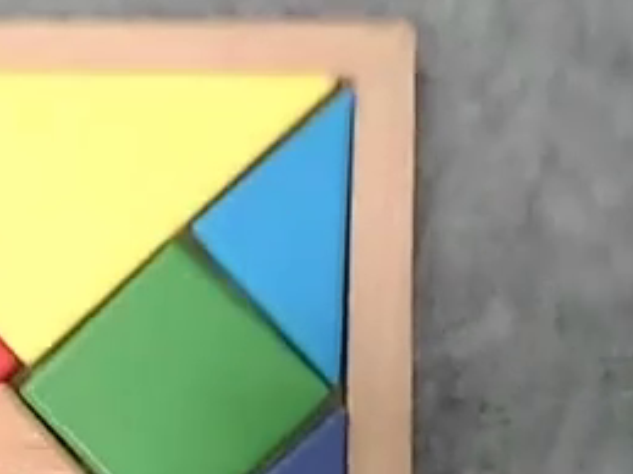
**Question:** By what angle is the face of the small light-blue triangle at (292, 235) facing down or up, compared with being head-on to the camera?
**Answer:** Up by 11 degrees.

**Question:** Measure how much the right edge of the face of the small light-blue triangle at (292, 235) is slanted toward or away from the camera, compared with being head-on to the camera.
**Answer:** Away from the camera by 1 degree.

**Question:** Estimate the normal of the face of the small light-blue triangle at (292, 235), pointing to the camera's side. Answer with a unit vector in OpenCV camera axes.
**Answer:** [0.04, -0.19, -0.98]

